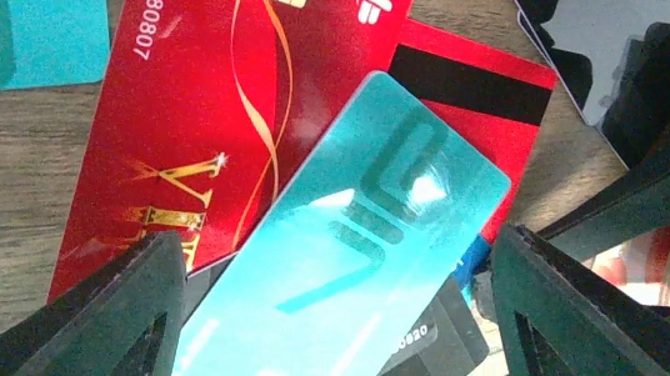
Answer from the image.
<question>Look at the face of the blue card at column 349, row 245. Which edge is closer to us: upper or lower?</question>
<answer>upper</answer>
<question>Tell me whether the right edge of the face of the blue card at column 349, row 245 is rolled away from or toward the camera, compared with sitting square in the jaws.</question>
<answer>away</answer>
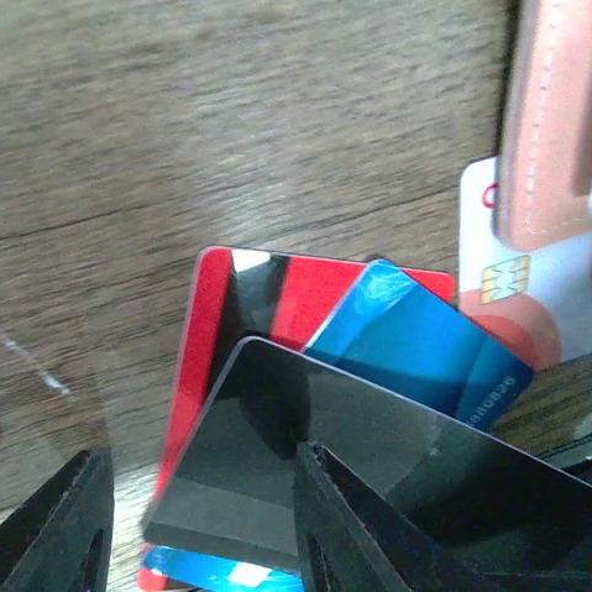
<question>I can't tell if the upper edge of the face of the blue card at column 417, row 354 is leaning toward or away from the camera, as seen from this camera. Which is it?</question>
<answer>toward</answer>
